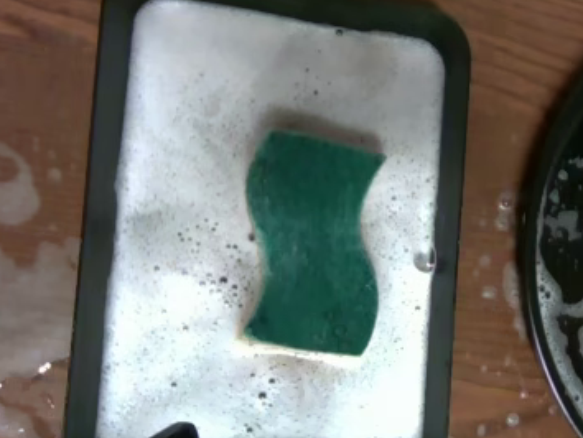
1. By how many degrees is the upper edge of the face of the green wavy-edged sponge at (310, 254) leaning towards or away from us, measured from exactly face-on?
1 deg away.
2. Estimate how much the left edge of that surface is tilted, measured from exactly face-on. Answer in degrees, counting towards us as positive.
0
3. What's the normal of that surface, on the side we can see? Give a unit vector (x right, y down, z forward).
(-0.03, -0.08, -1.00)
